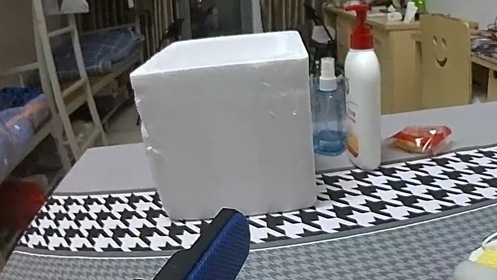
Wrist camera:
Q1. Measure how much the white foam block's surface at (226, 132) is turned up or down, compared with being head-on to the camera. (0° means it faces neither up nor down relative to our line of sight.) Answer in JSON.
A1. {"direction": "down", "degrees": 24}

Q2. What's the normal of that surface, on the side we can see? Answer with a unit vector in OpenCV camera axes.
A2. x=-0.05, y=0.41, z=-0.91

